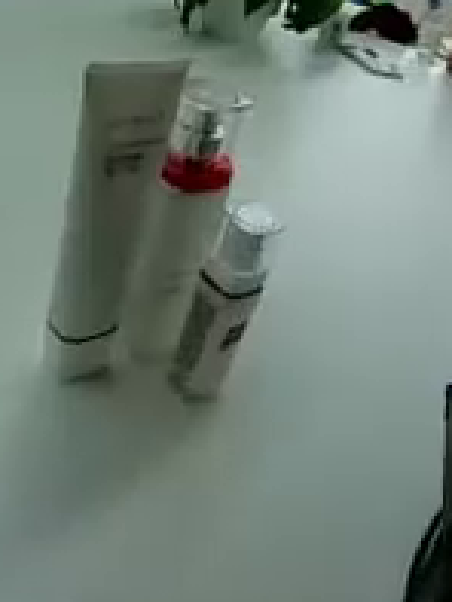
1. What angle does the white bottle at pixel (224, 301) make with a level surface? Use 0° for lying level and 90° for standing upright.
87°
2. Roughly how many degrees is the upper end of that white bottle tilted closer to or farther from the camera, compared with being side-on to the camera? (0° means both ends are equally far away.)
closer to the camera by 34°
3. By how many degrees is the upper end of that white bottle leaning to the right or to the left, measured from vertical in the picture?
to the right by 20°
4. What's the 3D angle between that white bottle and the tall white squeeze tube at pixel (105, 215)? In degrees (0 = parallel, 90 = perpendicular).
2°
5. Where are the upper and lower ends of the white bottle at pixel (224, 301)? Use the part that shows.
(258, 203) and (186, 397)
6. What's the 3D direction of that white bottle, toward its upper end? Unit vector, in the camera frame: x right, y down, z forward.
(0.28, -0.79, -0.54)
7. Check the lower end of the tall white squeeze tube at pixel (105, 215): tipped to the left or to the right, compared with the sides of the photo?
to the left
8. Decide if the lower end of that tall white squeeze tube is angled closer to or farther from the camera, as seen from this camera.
farther from the camera
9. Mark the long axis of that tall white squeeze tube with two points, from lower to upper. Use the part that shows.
(65, 377) and (142, 52)
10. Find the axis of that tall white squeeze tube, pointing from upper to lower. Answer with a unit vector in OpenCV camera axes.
(-0.28, 0.77, 0.57)
